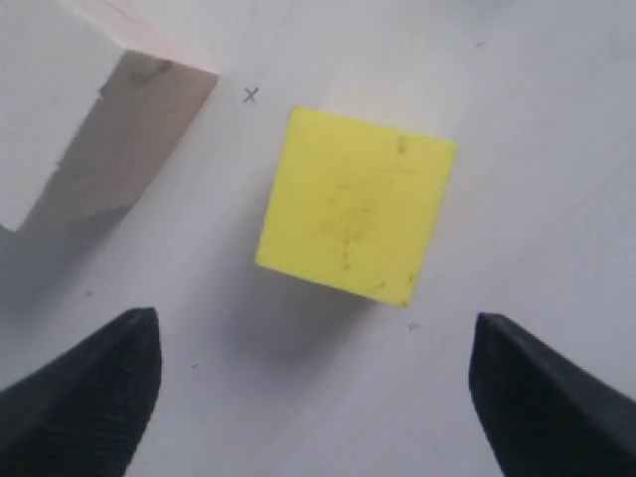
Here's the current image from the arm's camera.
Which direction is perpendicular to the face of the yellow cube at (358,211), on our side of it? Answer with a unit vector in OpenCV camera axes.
x=-0.18, y=0.19, z=-0.96

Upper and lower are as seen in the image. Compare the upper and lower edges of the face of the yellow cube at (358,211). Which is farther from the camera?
The lower edge

